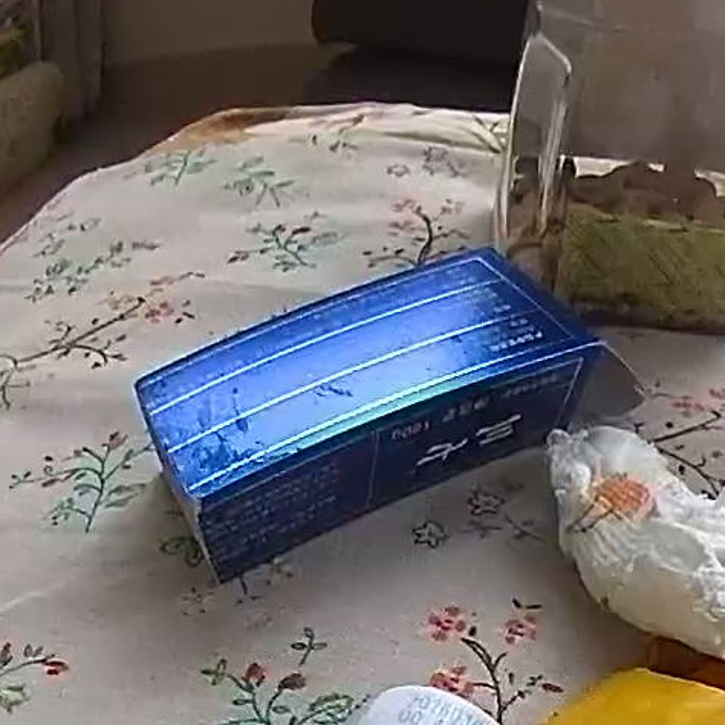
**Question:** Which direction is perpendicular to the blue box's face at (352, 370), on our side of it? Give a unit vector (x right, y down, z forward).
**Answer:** (-0.02, -0.79, -0.62)

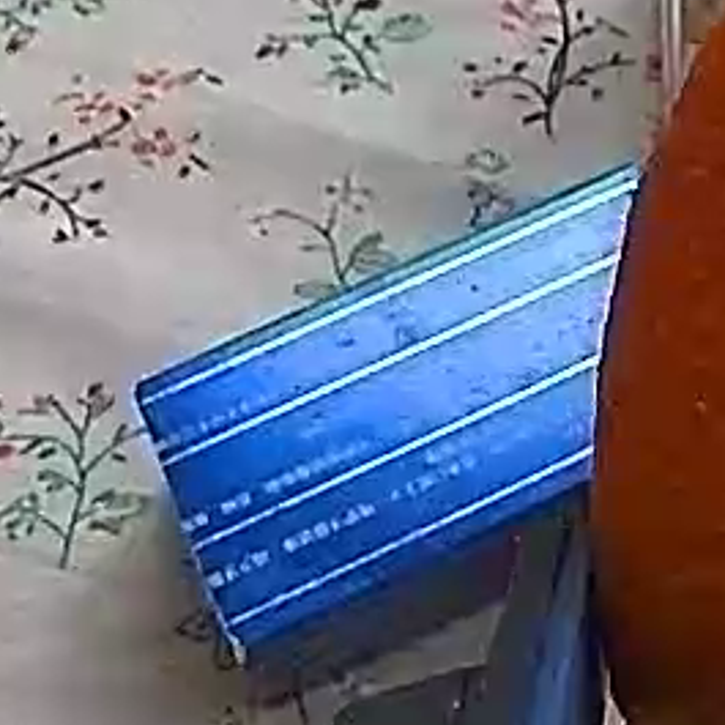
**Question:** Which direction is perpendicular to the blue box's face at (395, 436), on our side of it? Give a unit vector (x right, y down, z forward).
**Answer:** (-0.07, -0.59, -0.80)

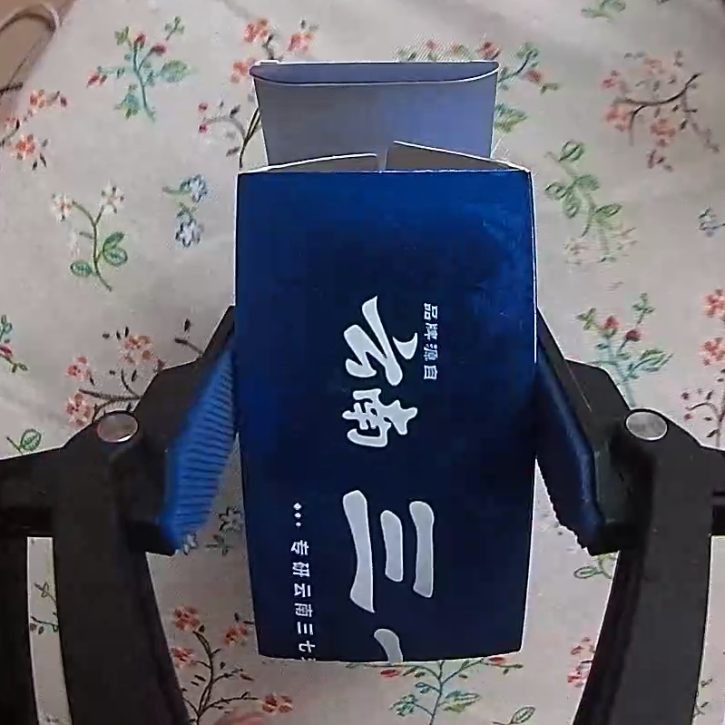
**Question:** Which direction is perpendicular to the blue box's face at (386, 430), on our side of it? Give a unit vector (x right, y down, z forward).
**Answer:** (-0.05, 0.14, -0.99)

